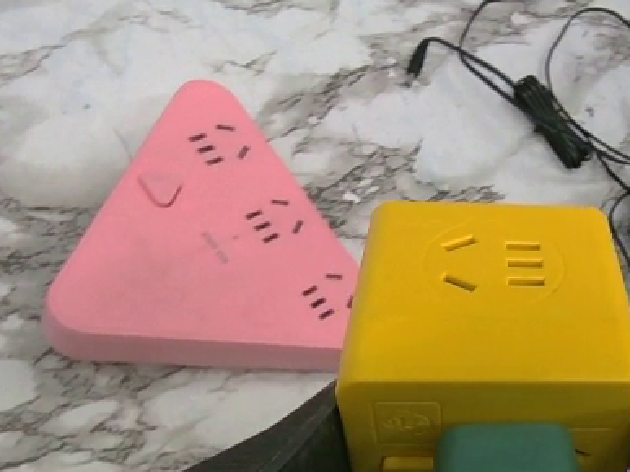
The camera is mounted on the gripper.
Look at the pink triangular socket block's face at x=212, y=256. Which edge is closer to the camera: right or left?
Left.

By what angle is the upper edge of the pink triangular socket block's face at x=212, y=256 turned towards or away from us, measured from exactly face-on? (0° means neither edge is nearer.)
Away by 26 degrees.

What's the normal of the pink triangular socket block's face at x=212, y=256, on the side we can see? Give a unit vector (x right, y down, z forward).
[0.32, -0.45, -0.83]

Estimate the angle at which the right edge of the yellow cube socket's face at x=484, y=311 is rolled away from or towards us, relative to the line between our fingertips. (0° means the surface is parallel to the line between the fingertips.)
Away by 4 degrees.

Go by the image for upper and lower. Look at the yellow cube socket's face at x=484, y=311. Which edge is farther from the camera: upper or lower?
Upper.

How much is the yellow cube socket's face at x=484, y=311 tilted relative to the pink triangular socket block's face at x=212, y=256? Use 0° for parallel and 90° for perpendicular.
36 degrees.

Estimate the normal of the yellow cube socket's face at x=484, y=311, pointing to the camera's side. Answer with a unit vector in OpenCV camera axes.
[-0.14, -0.79, -0.59]

